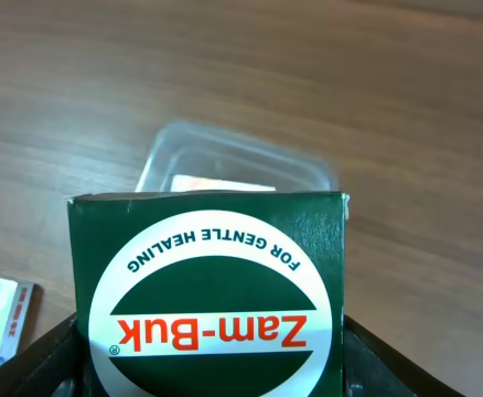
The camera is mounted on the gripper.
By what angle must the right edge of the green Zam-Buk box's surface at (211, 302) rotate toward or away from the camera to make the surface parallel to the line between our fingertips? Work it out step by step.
Normal (right, down, forward): x=0.09, y=0.02, z=-1.00
Line between the fingertips: x=1.00, y=0.01, z=0.06
Result: Turn it toward the camera by 2 degrees.
